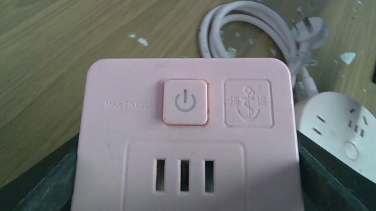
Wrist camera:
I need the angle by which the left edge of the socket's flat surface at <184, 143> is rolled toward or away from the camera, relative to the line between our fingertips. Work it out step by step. Normal (right, down, forward): [-0.06, -0.12, -0.99]
Line between the fingertips: [1.00, -0.01, 0.00]
Result: Away by 3 deg.
